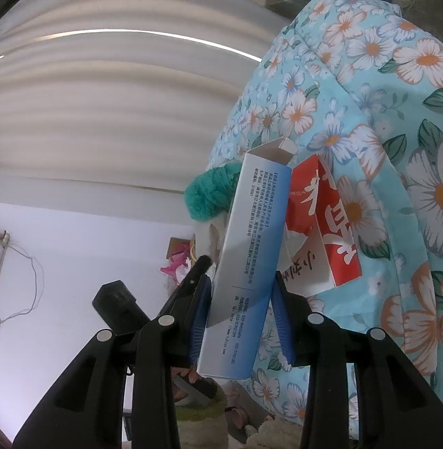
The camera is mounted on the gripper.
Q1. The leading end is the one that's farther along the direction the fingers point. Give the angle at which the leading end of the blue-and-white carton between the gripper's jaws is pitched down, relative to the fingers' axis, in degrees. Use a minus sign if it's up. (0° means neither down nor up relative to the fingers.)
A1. -58

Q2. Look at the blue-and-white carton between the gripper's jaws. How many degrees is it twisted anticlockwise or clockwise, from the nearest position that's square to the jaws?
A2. clockwise by 13 deg

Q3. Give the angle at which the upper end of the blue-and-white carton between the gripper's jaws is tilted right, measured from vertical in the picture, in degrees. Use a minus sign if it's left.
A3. 11

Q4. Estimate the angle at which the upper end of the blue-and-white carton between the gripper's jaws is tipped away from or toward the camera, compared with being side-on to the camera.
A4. away by 14 deg

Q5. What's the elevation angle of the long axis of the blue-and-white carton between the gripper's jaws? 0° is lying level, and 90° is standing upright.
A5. 11 deg

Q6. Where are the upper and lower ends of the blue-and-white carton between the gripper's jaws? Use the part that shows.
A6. x=271, y=135 and x=222, y=379

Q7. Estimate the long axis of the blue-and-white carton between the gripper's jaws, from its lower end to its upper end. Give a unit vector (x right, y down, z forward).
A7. [0.22, -0.93, 0.29]

